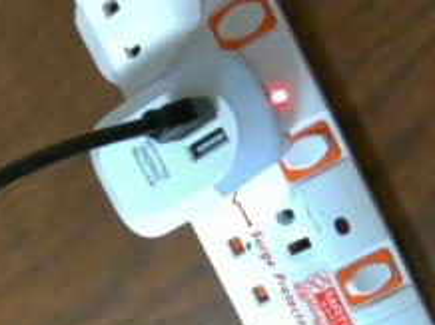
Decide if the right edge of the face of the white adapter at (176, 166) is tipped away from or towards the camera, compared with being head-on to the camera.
Towards
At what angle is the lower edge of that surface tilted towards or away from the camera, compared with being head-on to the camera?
Away by 8°
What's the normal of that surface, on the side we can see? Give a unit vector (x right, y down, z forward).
x=-0.23, y=0.12, z=-0.97
